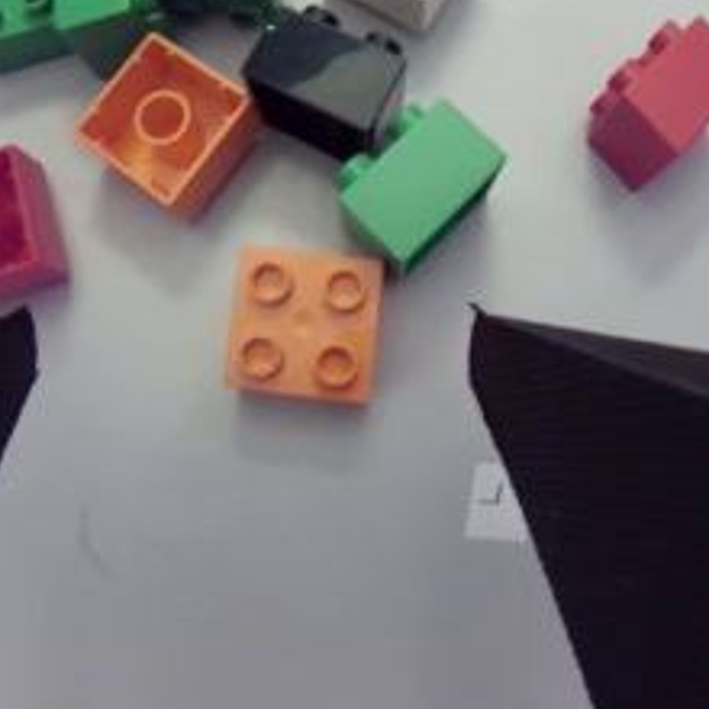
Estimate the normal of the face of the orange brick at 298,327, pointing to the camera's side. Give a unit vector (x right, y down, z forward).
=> (0.01, -0.05, -1.00)
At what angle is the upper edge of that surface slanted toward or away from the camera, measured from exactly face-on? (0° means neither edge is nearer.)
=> 5° away from the camera
